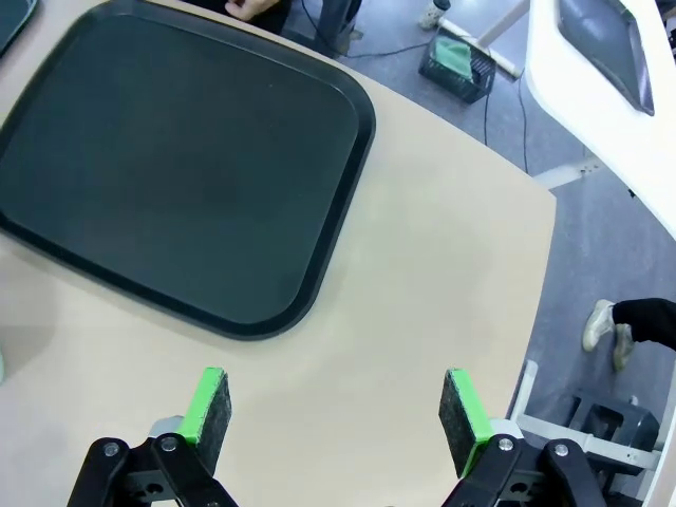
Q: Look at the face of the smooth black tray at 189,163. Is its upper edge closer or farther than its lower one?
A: farther
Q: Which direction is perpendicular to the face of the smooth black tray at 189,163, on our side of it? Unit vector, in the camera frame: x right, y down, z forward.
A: (0.27, -0.12, -0.95)
